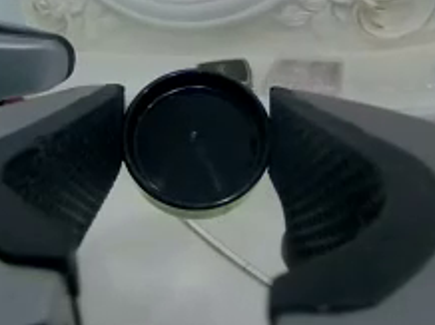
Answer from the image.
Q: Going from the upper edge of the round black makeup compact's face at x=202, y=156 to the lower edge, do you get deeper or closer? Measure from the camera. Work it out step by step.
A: Normal (right, down, forward): (0.00, 0.24, -0.97)
Result: Deeper.
